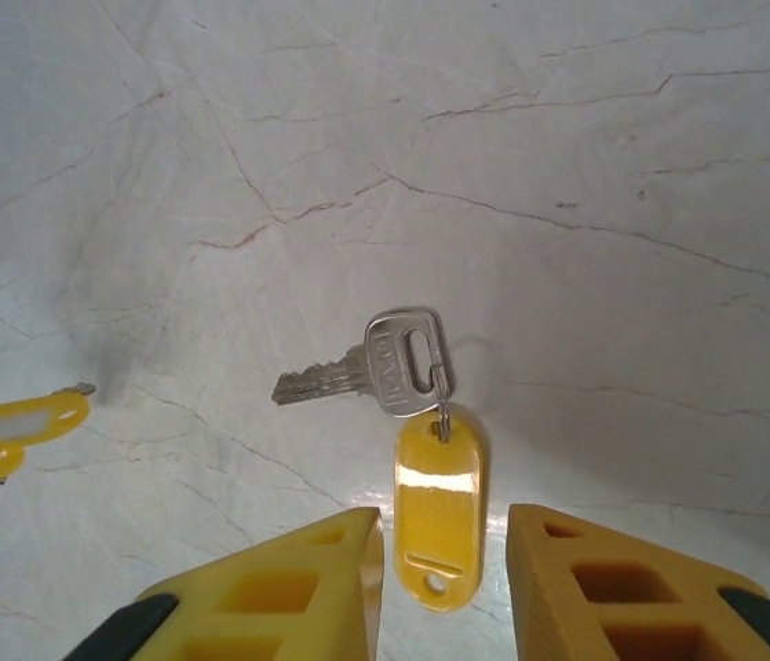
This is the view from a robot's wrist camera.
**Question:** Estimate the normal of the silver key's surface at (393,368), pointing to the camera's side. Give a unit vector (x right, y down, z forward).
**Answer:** (-0.52, 0.06, -0.85)

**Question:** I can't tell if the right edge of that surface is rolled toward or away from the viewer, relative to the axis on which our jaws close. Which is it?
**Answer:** Toward the viewer

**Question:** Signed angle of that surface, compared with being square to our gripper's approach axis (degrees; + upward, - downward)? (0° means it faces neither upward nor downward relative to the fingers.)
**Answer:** 22

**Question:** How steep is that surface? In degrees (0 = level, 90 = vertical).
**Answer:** 2 degrees

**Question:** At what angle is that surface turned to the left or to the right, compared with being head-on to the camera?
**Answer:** 31 degrees to the left

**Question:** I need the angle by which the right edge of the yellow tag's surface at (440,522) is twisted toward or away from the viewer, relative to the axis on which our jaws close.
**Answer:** 24 degrees toward the viewer

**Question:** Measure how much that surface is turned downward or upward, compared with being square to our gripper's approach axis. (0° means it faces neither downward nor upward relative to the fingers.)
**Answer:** 20 degrees upward

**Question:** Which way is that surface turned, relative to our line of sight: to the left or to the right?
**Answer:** To the left

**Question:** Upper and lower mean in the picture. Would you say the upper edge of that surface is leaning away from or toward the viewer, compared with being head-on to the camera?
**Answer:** Toward the viewer

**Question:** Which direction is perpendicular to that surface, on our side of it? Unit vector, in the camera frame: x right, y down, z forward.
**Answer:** (-0.49, 0.09, -0.87)

